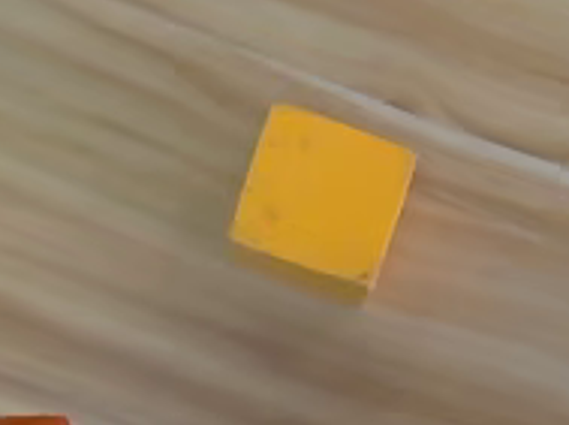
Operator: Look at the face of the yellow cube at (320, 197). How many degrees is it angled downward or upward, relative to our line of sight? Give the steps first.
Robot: Normal (right, down, forward): x=0.02, y=-0.21, z=-0.98
Result: 13 degrees upward.
